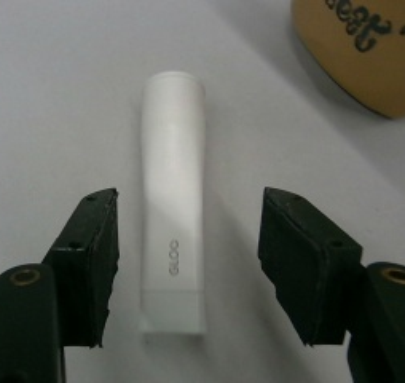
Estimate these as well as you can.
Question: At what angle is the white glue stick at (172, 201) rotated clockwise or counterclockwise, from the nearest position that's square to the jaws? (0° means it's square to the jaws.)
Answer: clockwise by 1°

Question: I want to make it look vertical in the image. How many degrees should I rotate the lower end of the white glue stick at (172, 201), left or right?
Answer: 0°

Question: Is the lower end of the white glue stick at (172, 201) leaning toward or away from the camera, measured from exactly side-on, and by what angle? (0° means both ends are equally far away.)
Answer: toward by 18°

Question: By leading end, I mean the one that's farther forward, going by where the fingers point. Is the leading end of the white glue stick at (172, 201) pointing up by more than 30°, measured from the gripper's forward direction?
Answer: yes

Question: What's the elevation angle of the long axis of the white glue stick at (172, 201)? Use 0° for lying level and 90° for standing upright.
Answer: 4°

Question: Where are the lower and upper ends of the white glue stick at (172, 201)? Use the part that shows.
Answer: (171, 332) and (172, 72)

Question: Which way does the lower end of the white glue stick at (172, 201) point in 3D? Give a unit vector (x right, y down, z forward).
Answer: [0.02, 0.95, -0.30]

